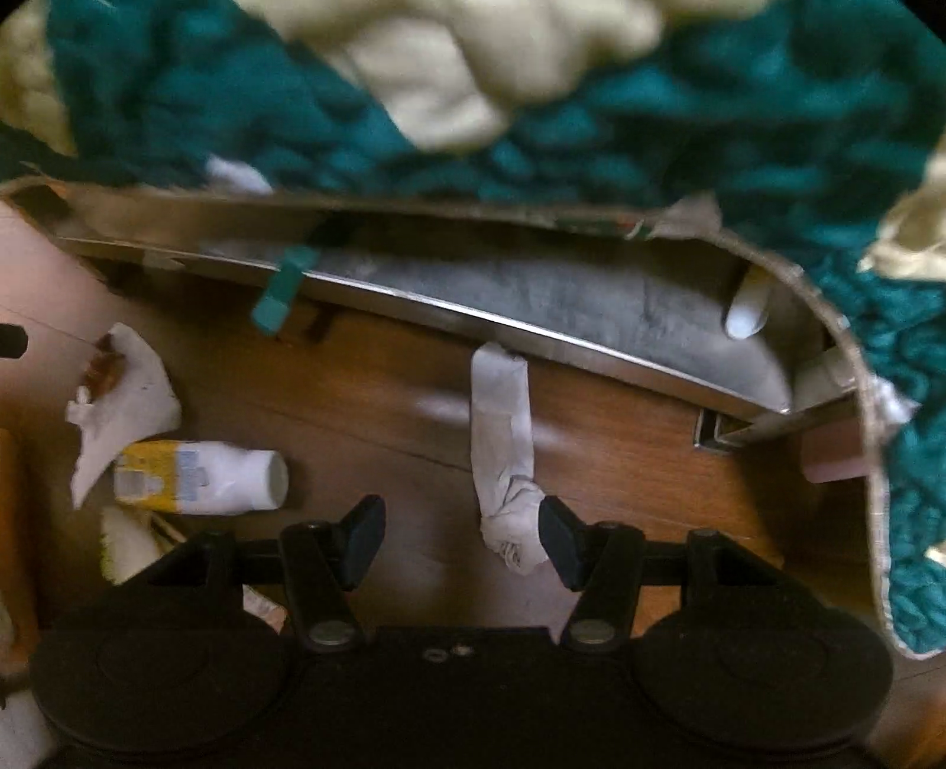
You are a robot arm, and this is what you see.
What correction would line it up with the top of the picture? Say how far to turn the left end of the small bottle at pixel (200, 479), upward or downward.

turn it 3 degrees downward

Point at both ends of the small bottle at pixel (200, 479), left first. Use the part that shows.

(114, 473) and (288, 482)

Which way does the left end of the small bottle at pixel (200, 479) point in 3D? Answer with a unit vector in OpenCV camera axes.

x=-0.99, y=0.02, z=-0.10

